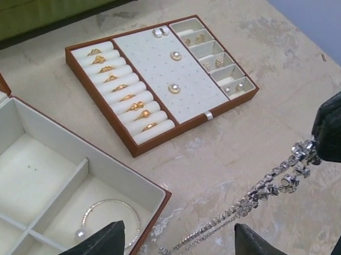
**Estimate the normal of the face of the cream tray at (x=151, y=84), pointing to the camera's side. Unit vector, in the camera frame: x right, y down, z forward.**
x=0.23, y=-0.55, z=-0.80

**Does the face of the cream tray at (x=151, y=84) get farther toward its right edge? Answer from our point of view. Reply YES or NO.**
YES

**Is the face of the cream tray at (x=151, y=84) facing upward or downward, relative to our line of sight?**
Upward.

